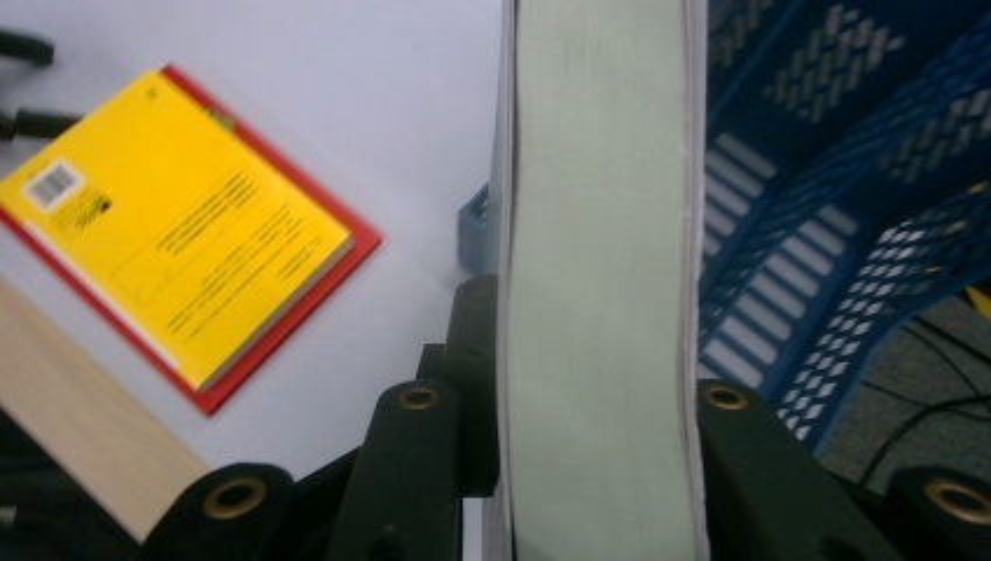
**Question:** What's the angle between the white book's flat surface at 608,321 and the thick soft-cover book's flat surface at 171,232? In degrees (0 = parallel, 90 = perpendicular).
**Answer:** 14°

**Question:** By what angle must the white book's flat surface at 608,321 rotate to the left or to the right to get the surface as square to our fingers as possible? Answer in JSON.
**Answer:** {"turn": "right", "degrees": 3}

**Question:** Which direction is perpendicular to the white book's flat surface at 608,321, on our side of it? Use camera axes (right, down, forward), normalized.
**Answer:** [-0.04, -0.05, -1.00]

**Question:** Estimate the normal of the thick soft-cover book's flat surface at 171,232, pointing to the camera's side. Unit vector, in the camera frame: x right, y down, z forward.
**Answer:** [0.06, -0.28, -0.96]

